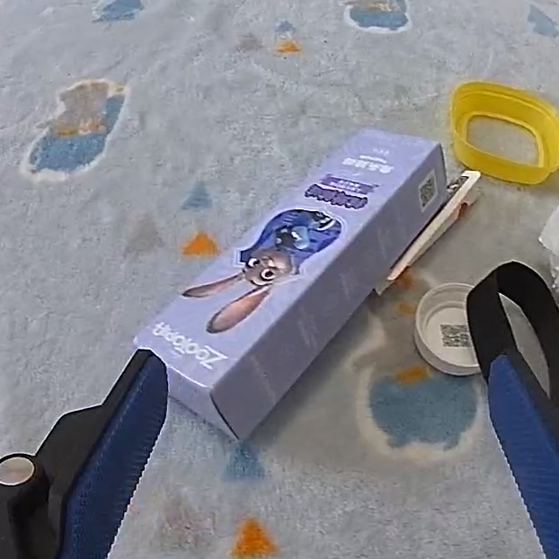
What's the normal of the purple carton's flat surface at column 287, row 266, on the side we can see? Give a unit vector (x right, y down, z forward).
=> (-0.25, -0.71, -0.66)
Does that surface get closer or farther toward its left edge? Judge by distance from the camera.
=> Farther
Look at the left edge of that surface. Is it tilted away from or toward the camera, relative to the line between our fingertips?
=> Away from the camera
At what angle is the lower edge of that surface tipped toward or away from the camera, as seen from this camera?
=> 48° toward the camera
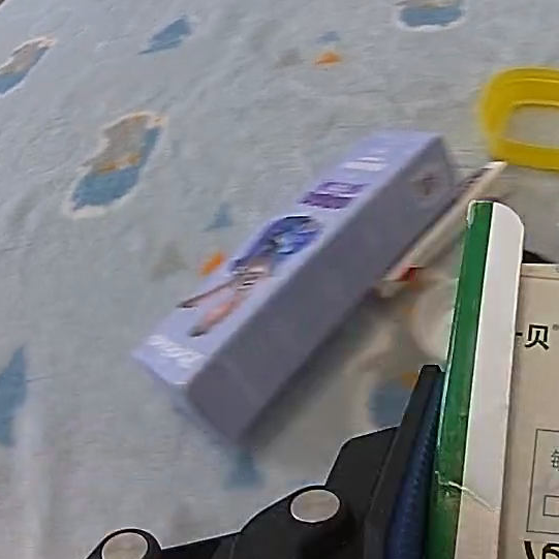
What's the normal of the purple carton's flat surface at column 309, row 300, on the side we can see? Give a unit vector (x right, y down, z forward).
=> (0.53, 0.16, -0.83)
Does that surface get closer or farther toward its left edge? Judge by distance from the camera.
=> Closer
